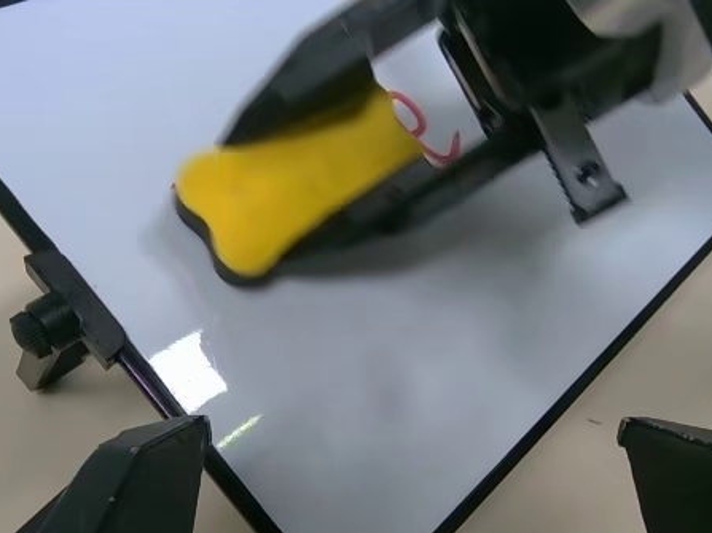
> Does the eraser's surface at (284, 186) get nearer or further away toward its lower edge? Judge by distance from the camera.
Nearer.
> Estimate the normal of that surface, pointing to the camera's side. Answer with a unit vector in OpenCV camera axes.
x=0.18, y=-0.32, z=-0.93
